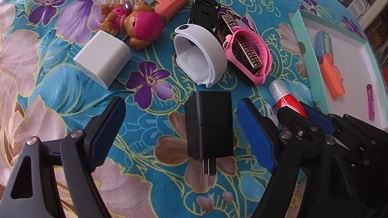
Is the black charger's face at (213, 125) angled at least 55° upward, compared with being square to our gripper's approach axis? no
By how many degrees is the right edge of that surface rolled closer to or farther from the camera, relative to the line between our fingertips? farther by 10°
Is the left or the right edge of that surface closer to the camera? left
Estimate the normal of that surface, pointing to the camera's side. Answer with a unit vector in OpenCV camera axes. [0.26, -0.14, -0.96]
